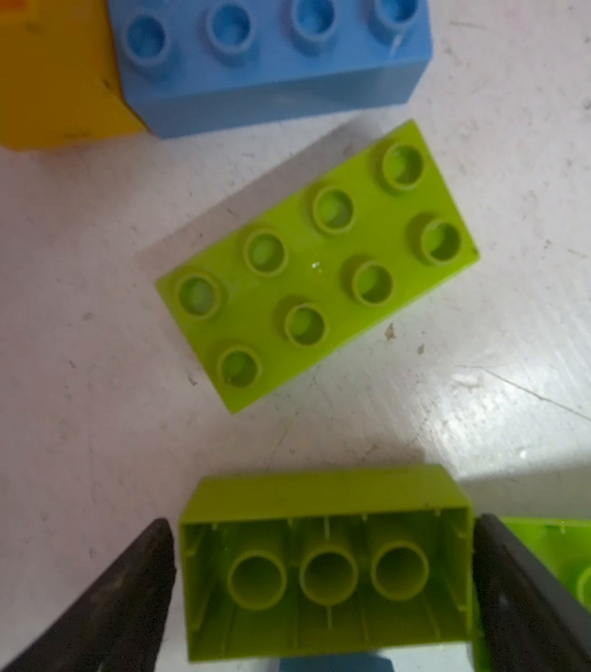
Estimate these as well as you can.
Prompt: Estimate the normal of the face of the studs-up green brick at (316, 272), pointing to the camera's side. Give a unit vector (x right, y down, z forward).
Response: [-0.02, 0.10, -0.99]

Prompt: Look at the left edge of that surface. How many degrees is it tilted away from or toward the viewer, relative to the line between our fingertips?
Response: 1° toward the viewer.

